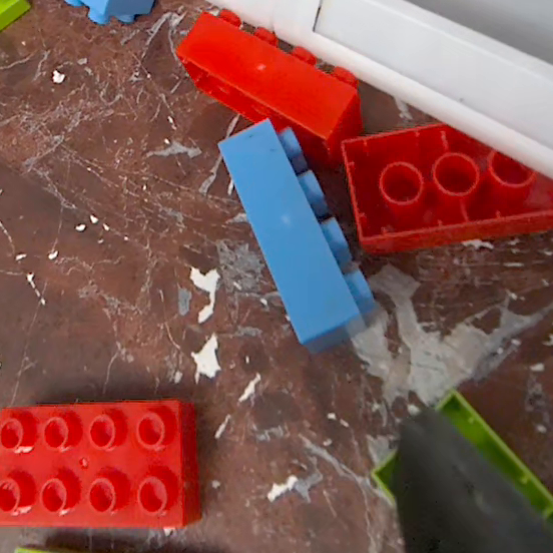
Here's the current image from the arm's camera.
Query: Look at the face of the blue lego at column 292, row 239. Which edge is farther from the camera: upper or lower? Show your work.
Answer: Normal (right, down, forward): [-0.20, -0.16, -0.97]
Result: Upper.
